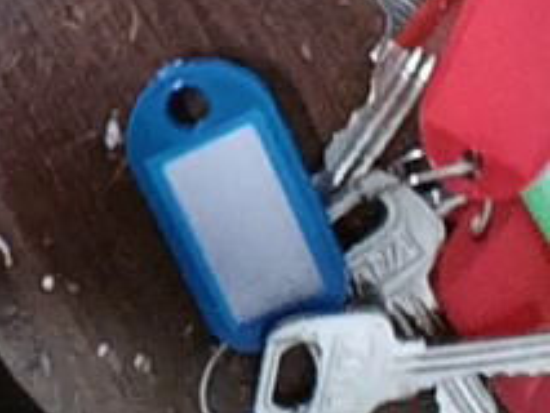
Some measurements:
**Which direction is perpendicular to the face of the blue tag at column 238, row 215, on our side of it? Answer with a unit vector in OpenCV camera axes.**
x=0.05, y=0.41, z=-0.91

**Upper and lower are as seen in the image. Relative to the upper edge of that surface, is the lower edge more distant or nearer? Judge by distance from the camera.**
more distant

